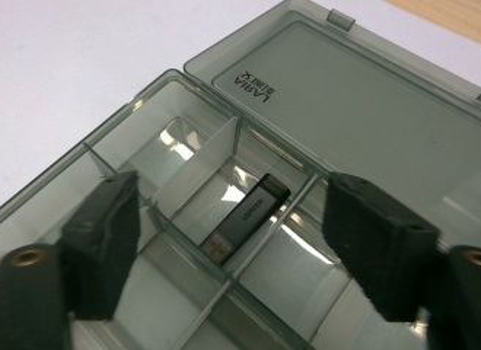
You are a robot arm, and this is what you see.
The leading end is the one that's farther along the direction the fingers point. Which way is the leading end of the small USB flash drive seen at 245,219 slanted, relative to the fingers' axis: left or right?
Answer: Right.
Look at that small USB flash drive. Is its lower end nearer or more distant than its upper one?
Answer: Nearer.
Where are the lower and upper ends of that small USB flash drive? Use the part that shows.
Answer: 209,257 and 280,181
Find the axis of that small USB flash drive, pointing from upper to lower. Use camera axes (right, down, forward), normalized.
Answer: (-0.66, 0.67, -0.34)
